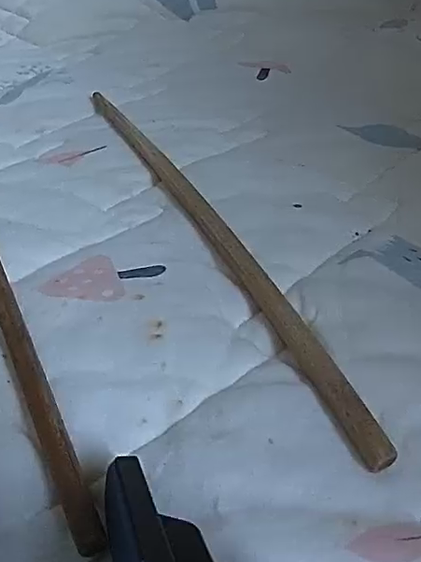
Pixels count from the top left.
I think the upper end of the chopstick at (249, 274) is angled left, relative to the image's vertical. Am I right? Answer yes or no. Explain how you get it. Ends: upper (94, 93); lower (385, 468)
Result: Yes.
